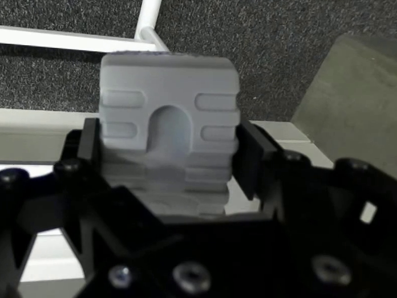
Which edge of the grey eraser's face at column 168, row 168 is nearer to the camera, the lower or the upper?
upper
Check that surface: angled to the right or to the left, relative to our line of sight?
right
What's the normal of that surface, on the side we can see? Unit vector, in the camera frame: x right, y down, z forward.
(0.23, 0.19, -0.95)
